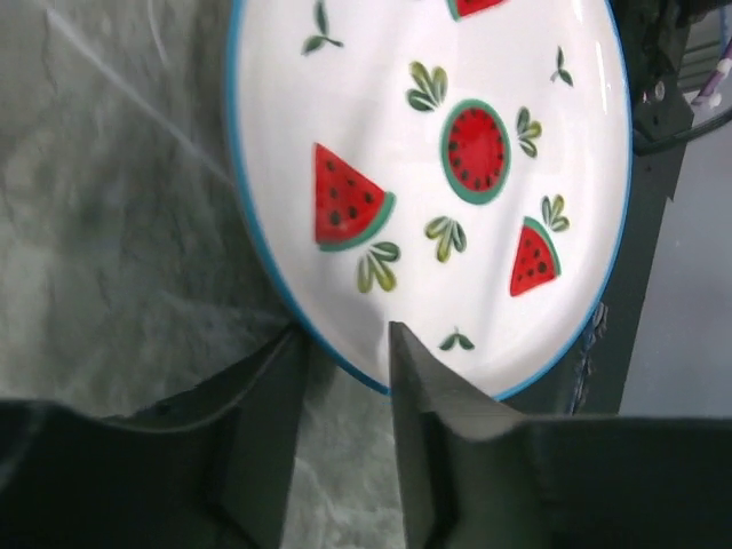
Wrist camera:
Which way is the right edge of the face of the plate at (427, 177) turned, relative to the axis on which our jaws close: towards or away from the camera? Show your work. Normal (right, down, forward): x=0.54, y=0.06, z=-0.84
Line between the fingertips: x=1.00, y=0.01, z=0.00
Result: away
